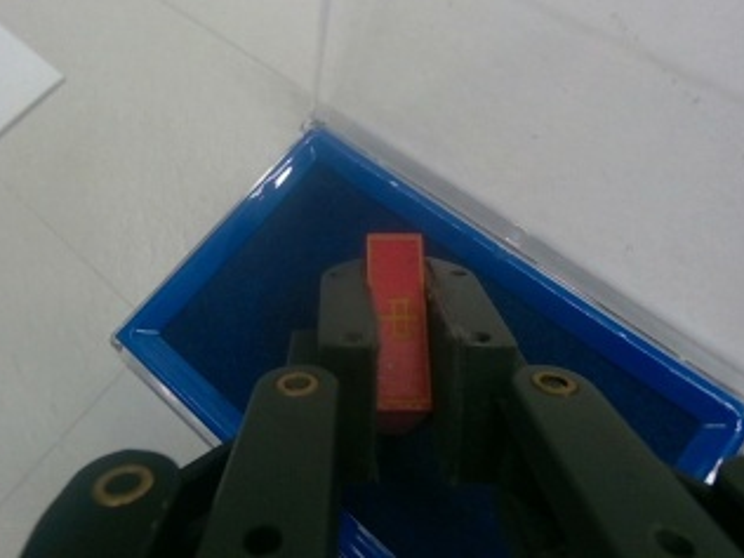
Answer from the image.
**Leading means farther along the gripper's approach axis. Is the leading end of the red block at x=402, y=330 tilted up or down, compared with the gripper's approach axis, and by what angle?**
up by 47°

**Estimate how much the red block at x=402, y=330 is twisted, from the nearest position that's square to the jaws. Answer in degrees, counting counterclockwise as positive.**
1

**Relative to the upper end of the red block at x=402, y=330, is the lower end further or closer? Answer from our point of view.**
closer

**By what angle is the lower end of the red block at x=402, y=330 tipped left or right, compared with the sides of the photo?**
right by 3°

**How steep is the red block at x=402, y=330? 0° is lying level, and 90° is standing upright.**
5°

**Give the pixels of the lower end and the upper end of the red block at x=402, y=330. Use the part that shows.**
x=407, y=432 and x=397, y=232

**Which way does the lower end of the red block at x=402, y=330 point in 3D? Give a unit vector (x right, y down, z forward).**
x=0.03, y=0.91, z=-0.41

